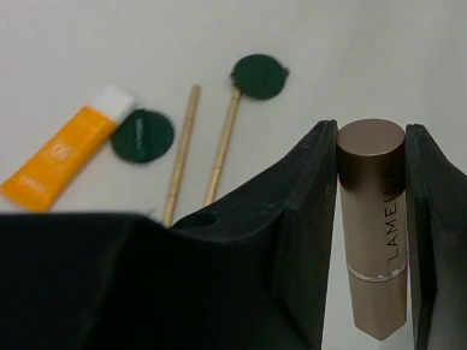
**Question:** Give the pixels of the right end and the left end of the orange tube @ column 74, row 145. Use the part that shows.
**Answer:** column 125, row 93 and column 14, row 204

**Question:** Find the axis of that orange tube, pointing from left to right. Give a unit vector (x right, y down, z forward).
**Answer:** [0.57, -0.79, 0.20]

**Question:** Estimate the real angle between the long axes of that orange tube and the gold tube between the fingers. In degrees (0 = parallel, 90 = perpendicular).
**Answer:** 66°.

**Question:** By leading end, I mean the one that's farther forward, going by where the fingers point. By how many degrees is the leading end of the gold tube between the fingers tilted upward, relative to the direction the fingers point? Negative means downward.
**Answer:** 66

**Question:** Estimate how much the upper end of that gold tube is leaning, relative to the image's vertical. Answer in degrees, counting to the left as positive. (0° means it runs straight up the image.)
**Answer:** 3

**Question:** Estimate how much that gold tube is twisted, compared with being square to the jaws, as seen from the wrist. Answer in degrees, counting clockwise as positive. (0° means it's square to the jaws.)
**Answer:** -1

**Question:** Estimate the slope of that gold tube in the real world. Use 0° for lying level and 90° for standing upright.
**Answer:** 60°.

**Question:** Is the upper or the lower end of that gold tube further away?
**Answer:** The lower end.

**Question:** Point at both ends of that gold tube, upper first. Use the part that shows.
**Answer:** column 369, row 119 and column 380, row 339

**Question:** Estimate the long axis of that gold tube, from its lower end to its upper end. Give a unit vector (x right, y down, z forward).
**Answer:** [-0.19, -0.80, -0.57]

